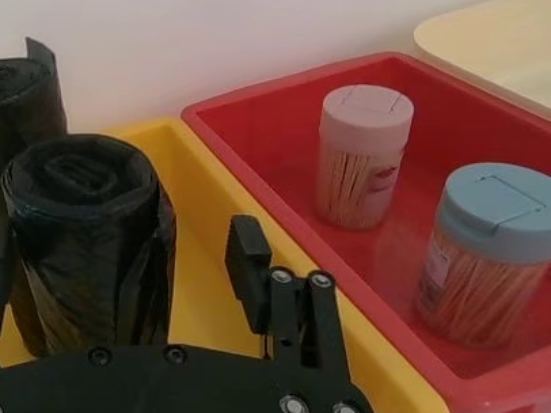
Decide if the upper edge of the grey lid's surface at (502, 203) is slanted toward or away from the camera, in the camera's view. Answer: Away from the camera.
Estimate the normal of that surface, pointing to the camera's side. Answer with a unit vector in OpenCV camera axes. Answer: (0.03, -0.76, -0.65)
